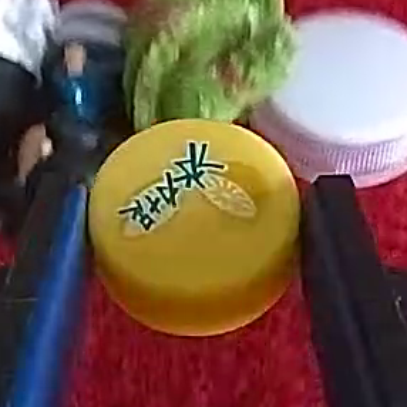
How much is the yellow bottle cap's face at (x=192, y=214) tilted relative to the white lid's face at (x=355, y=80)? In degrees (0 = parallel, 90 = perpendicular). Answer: 11°.
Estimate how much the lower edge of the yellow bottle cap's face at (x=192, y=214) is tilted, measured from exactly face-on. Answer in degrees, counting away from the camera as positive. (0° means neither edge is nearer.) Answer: -24
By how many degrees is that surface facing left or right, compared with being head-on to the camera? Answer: 6° left.
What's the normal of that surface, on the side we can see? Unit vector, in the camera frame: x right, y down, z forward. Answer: [-0.08, -0.42, -0.90]
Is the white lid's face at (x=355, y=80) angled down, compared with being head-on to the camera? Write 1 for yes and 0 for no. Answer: 0
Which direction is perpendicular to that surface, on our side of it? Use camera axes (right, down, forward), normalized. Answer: [0.00, -0.56, -0.83]
